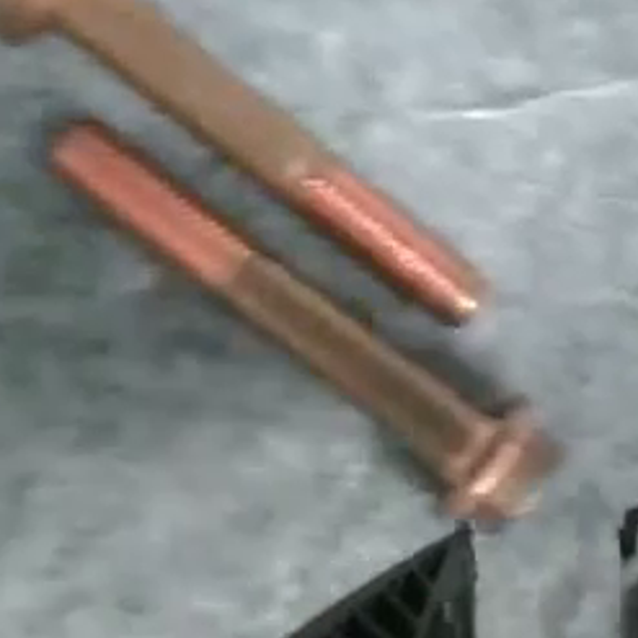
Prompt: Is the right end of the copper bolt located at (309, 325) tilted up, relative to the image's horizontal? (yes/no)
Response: no

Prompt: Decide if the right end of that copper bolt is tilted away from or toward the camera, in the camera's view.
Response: toward

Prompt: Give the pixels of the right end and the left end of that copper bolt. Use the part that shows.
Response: (533, 499) and (60, 132)

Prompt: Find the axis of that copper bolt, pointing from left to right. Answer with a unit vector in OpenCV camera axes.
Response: [0.78, 0.61, -0.14]

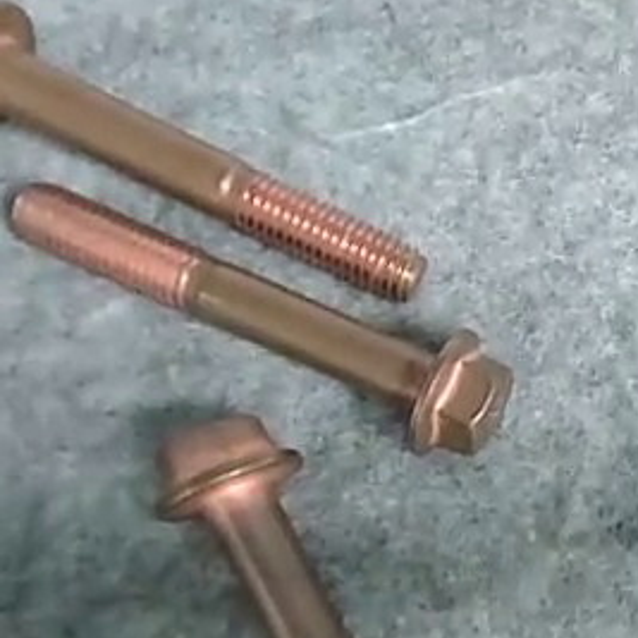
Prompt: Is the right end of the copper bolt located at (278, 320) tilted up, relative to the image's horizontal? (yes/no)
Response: no

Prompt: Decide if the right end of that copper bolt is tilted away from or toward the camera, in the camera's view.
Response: toward

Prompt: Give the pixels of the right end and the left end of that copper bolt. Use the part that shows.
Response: (502, 417) and (11, 203)

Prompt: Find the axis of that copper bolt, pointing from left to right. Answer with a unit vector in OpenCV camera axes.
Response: [0.85, 0.37, -0.38]

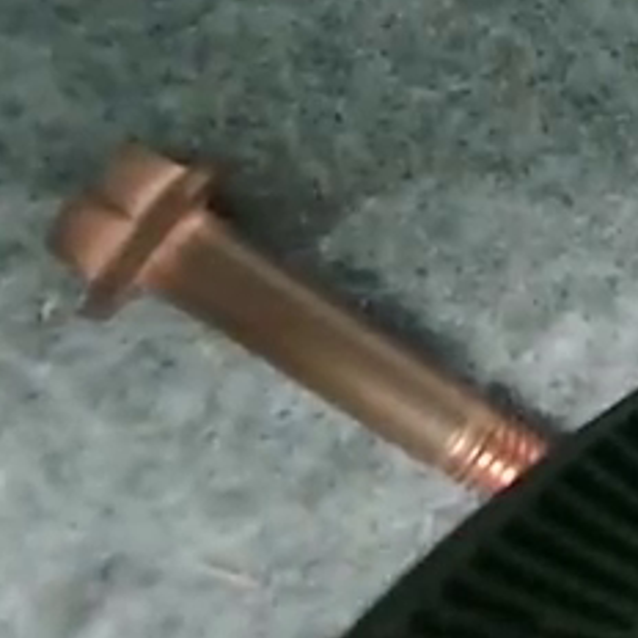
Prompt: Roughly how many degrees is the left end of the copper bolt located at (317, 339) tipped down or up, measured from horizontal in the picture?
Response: 33° up

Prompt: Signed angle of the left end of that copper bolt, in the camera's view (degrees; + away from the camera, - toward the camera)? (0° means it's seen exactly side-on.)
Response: 0

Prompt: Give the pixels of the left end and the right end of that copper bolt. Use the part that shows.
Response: (81, 185) and (529, 477)

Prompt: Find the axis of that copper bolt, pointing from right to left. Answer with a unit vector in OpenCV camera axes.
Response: [-0.81, -0.58, 0.00]

